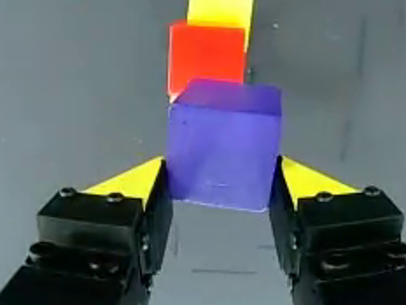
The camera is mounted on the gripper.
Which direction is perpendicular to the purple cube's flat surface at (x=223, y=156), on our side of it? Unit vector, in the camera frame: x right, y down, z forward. x=-0.17, y=0.42, z=-0.89
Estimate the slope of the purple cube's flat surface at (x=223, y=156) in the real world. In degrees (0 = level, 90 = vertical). 9°
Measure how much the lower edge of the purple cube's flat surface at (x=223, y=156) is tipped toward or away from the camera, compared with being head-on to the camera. 26° away from the camera
